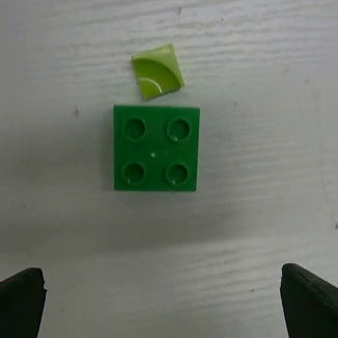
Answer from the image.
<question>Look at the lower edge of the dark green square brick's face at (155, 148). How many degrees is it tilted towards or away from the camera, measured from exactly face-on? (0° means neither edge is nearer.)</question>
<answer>Away by 10°.</answer>
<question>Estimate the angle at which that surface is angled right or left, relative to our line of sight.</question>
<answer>Left by 2°.</answer>
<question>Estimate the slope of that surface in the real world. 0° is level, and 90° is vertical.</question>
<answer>5°.</answer>
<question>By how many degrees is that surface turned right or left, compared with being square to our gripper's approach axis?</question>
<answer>Right by 1°.</answer>
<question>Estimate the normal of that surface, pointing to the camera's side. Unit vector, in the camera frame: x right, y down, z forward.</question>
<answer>[0.00, 0.23, -0.97]</answer>
